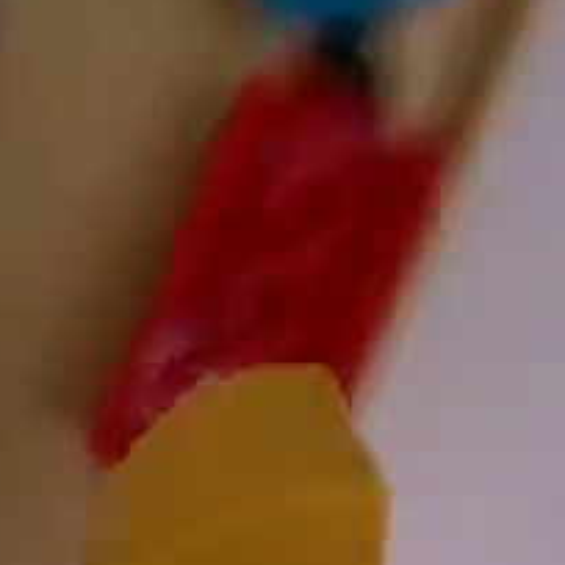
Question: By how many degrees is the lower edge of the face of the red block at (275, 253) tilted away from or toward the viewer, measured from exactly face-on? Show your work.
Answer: Normal (right, down, forward): [0.26, -0.02, -0.97]
Result: toward by 3°

